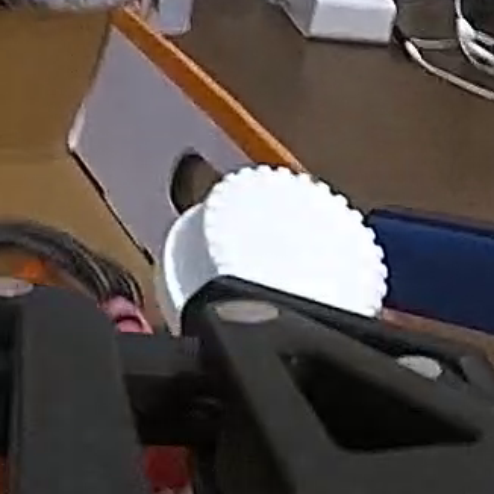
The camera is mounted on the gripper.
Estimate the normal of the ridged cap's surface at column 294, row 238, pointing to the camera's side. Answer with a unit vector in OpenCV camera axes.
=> x=0.38, y=-0.59, z=-0.71
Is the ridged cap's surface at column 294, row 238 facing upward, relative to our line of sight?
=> Yes.
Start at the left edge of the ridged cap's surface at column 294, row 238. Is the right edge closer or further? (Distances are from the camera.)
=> Further.
